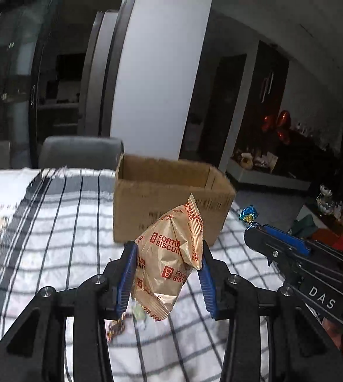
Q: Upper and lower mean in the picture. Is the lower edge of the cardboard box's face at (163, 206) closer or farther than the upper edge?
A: farther
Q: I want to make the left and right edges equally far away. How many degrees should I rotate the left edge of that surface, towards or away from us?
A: turn it away from us by 7°
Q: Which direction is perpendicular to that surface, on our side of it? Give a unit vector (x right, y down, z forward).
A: (0.13, 0.50, -0.85)
